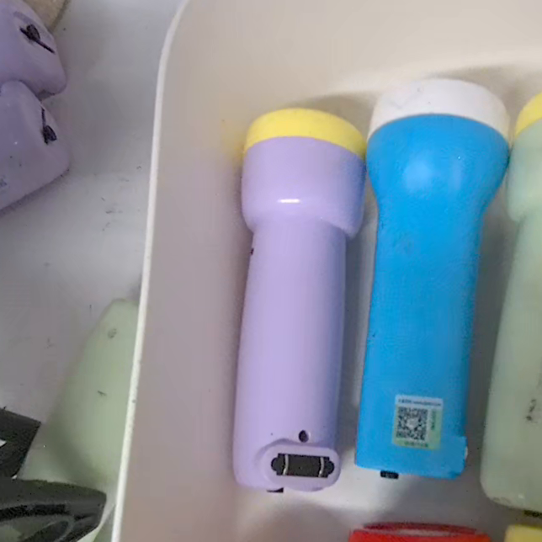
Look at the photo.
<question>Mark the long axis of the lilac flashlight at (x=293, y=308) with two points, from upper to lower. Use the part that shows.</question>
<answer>(x=306, y=109) and (x=280, y=491)</answer>
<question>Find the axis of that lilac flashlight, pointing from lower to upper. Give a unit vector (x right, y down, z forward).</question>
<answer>x=0.09, y=-0.96, z=0.28</answer>
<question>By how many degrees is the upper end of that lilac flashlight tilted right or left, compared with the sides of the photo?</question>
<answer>4 degrees right.</answer>
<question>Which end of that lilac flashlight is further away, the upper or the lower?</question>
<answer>Upper.</answer>
